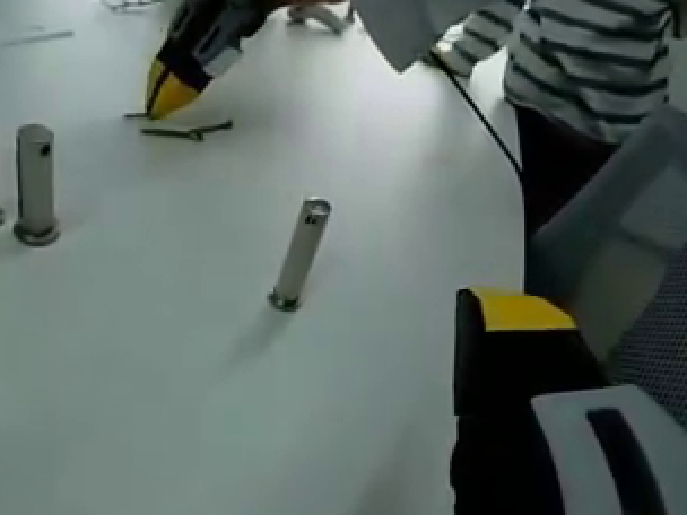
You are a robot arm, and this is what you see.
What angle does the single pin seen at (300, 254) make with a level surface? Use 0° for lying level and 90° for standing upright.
89 deg.

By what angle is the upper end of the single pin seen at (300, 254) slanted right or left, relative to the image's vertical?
20 deg right.

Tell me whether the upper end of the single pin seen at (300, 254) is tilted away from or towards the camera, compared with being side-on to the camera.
Towards.

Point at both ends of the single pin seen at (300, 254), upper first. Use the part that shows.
(319, 197) and (279, 310)

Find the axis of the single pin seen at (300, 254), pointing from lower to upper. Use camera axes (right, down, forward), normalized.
[0.30, -0.76, -0.57]

